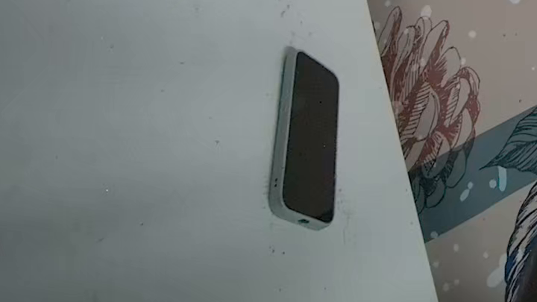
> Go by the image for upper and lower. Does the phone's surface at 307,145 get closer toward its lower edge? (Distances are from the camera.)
Yes
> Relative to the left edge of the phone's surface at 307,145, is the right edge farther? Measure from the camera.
Yes
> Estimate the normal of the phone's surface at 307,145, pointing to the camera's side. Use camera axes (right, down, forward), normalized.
(0.77, -0.31, -0.56)
